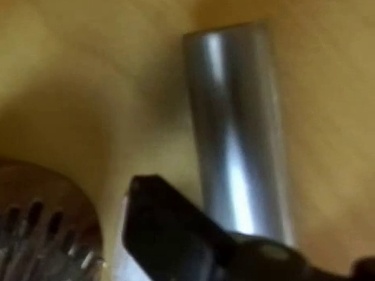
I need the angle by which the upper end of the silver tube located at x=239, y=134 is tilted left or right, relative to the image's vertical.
left by 6 deg

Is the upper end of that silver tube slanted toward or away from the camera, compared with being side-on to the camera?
toward

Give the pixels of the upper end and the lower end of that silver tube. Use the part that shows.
x=228, y=26 and x=250, y=245

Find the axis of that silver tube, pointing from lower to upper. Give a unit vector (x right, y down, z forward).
(-0.09, -0.98, -0.16)

